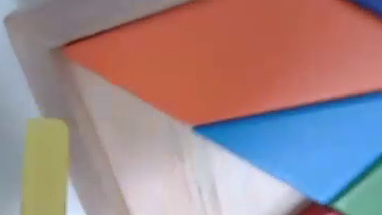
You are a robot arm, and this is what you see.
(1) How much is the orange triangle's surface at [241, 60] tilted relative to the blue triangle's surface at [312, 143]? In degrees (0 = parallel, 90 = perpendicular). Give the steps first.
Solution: Normal (right, down, forward): x=-0.18, y=0.39, z=-0.90
Other normal: x=-0.17, y=0.37, z=-0.92
Result: 2 degrees
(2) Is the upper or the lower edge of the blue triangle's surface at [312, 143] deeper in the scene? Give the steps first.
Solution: Normal (right, down, forward): x=-0.17, y=0.37, z=-0.92
Result: Lower
